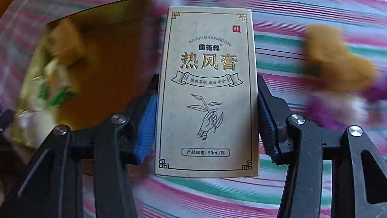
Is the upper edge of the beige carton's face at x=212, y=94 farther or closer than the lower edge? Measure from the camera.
farther
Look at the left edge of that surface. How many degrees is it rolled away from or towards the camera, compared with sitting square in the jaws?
0 deg
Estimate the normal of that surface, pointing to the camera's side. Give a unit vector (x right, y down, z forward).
x=-0.05, y=-0.12, z=-0.99
